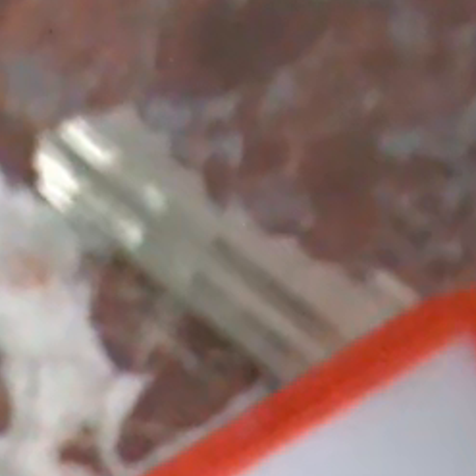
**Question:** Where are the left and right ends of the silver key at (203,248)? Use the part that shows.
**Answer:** (44,133) and (365,365)

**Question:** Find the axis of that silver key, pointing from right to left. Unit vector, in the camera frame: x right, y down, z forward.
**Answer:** x=-0.81, y=-0.58, z=-0.10

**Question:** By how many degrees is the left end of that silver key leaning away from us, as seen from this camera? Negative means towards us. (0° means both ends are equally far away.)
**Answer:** -5

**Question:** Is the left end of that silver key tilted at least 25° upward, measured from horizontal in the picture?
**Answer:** Yes.

